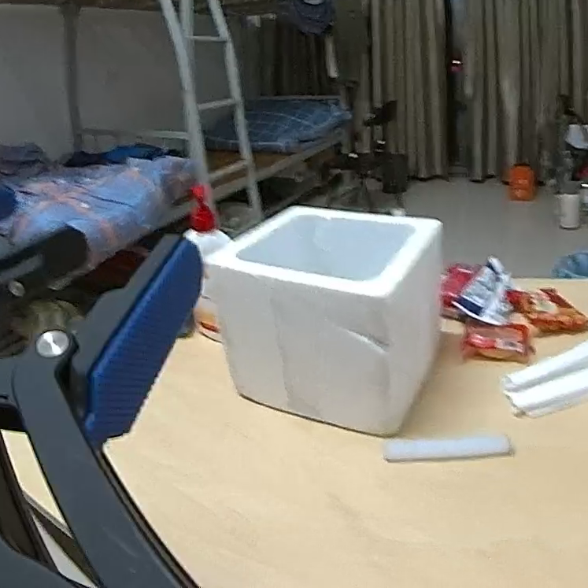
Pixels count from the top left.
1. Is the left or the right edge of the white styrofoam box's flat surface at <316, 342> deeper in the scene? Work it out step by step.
Normal (right, down, forward): x=-0.49, y=0.45, z=-0.75
Result: Left.
